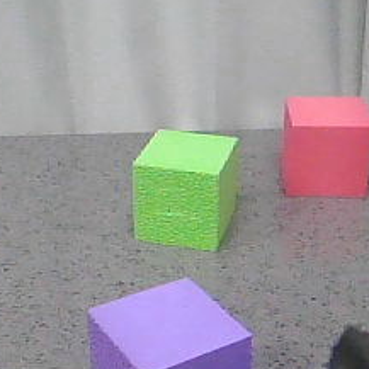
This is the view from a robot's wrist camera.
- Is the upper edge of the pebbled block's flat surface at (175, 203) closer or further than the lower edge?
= closer
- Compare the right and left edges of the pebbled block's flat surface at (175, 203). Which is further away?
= left
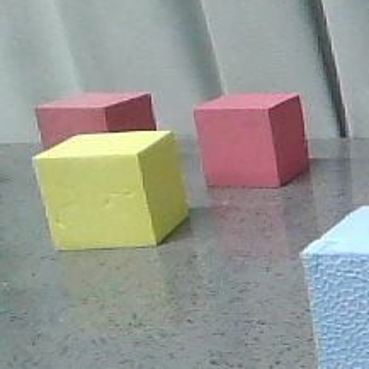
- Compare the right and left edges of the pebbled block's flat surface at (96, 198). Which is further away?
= left
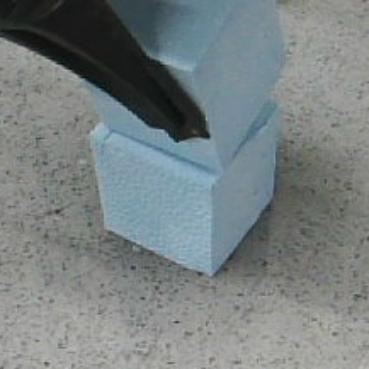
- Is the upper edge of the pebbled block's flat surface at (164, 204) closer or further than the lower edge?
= closer
